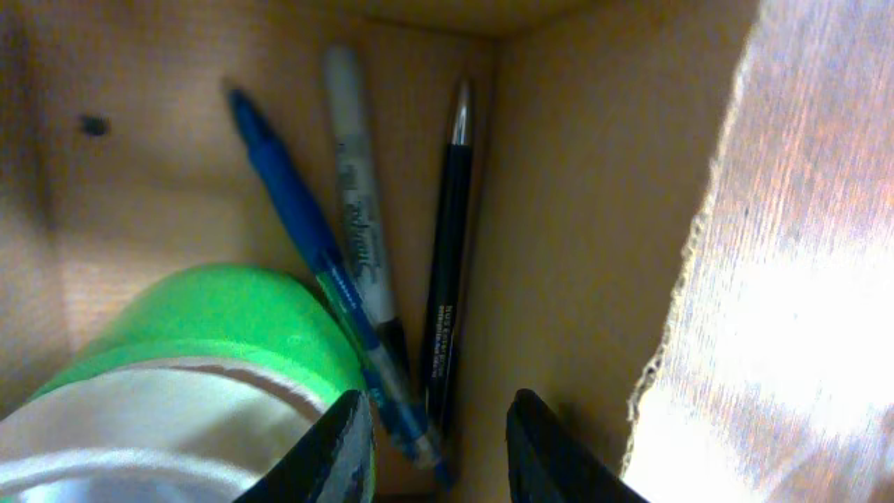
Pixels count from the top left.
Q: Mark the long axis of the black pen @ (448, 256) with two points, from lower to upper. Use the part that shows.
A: (432, 432) and (464, 81)
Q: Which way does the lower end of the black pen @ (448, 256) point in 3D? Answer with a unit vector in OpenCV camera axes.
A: (-0.09, 0.95, 0.29)
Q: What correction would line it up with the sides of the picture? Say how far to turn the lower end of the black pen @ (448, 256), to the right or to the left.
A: Turn it 5° right
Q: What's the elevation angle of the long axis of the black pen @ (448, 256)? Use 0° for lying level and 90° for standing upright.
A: 2°
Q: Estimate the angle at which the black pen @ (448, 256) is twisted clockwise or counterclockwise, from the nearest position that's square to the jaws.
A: 5° CW
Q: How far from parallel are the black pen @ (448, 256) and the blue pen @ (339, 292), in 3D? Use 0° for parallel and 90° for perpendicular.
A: 28°
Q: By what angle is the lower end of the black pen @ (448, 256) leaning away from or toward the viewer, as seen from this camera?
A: 20° away
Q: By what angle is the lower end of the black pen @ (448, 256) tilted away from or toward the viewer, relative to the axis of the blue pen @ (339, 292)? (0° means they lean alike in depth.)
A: 1° away
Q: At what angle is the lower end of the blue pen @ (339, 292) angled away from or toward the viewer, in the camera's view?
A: 18° away
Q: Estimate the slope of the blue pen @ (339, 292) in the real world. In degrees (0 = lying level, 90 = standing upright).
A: 7°
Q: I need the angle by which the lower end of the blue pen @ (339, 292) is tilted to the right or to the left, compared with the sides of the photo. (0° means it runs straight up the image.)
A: 28° right
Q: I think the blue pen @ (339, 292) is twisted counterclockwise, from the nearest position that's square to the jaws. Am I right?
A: Yes
